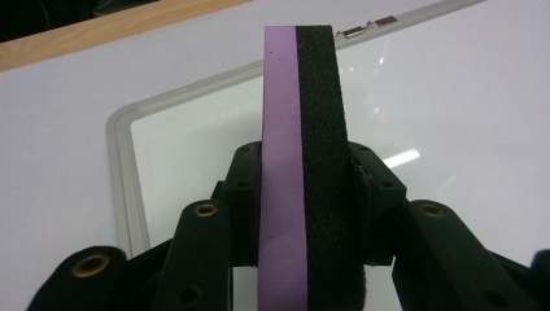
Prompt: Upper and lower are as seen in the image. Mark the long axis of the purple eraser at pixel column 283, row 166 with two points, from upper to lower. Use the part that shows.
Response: column 283, row 26 and column 283, row 310

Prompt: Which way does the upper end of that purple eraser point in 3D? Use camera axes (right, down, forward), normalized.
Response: x=0.01, y=-0.92, z=0.39

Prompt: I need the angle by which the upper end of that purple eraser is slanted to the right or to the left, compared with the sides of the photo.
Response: 0°

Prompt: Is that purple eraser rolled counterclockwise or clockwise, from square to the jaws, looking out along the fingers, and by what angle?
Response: CW by 1°

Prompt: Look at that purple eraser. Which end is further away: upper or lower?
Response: upper

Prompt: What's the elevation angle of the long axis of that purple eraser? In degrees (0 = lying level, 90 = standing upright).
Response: 8°

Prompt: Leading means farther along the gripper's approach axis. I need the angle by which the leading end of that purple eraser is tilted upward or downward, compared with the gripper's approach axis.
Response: up by 48°

